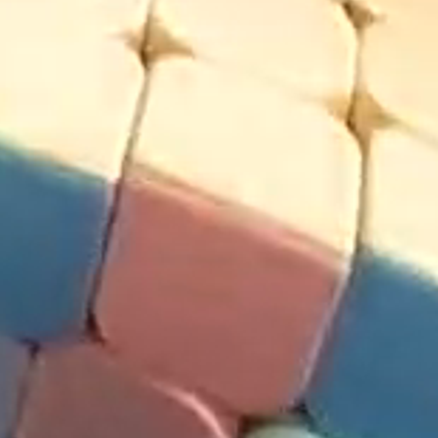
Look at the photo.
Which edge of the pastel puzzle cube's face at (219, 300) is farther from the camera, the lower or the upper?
The lower edge
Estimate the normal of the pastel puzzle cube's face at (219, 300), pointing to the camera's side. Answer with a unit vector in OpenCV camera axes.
x=-0.12, y=0.47, z=-0.87
